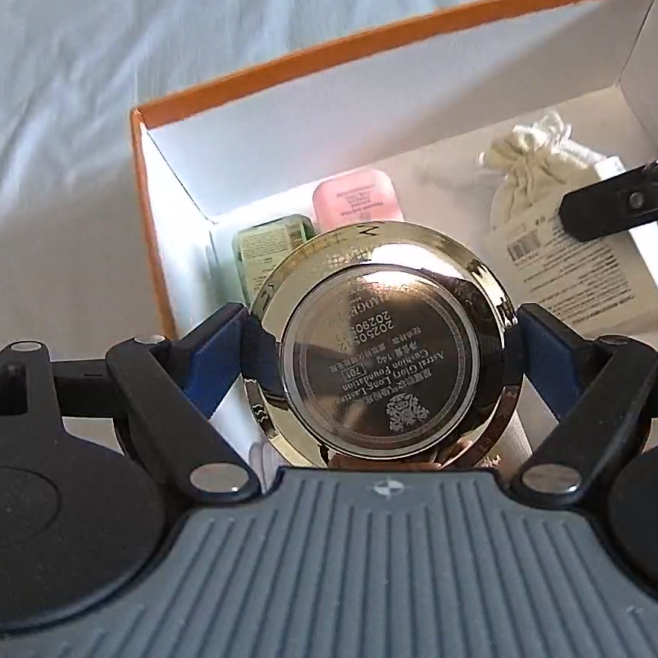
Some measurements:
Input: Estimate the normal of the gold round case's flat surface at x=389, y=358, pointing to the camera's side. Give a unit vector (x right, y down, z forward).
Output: [-0.07, 0.11, -0.99]
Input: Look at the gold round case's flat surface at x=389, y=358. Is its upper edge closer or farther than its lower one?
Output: Closer.
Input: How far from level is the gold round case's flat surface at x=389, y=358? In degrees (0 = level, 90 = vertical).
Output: 20°.
